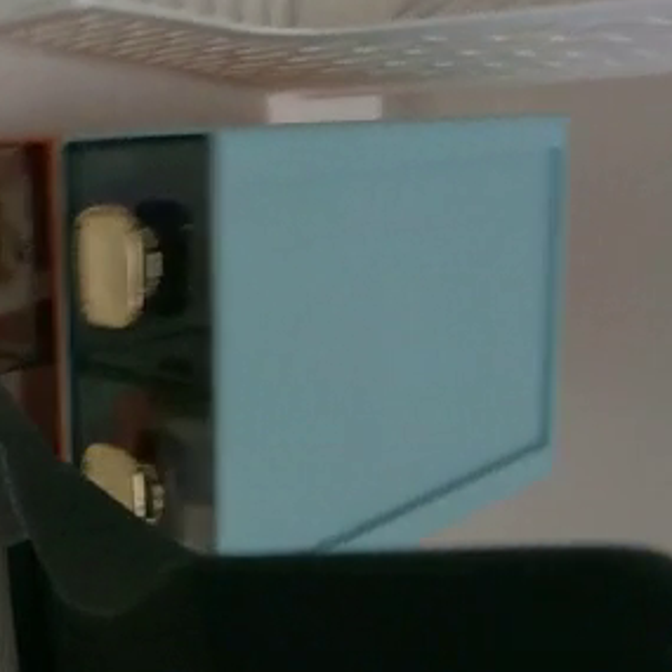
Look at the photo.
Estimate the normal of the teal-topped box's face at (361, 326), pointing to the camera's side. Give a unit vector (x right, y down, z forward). x=0.84, y=0.14, z=-0.52
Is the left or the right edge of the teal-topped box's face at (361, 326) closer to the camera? left
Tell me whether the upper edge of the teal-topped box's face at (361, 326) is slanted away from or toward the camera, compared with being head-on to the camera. toward
